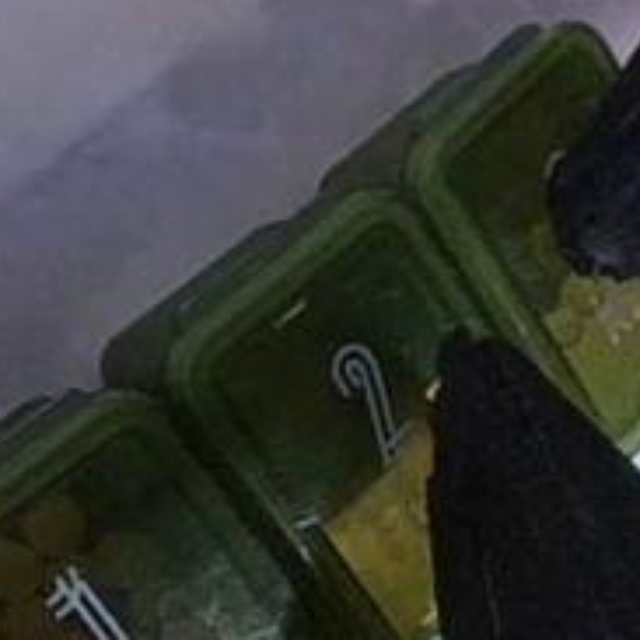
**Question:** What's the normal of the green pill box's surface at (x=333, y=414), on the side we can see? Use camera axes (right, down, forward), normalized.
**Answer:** [0.49, -0.05, -0.87]

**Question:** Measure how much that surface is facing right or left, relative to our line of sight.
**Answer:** 30 degrees right

